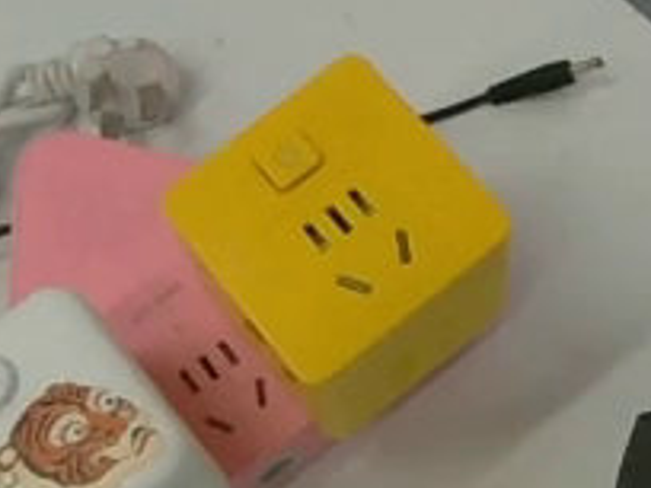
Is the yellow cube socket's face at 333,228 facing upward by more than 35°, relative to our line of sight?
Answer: no
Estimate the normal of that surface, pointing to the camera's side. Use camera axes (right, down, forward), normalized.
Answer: [-0.09, -0.36, -0.93]
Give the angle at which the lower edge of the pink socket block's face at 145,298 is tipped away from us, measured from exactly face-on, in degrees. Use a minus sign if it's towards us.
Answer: -20
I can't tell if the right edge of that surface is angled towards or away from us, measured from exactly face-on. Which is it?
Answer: towards
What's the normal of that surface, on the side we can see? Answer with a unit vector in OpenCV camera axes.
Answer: [-0.13, -0.37, -0.92]
